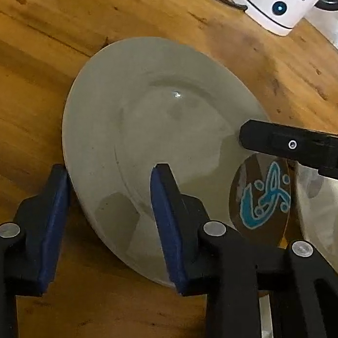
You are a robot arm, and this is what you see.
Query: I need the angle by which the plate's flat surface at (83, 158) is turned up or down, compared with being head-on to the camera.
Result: 22 deg up
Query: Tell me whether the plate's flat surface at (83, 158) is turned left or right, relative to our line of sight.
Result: right
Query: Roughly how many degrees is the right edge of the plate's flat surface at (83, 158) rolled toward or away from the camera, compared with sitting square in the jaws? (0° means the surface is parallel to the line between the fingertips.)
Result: 26 deg away from the camera
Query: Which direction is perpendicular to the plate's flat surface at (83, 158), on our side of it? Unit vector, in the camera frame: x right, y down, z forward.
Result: (0.60, -0.34, -0.73)
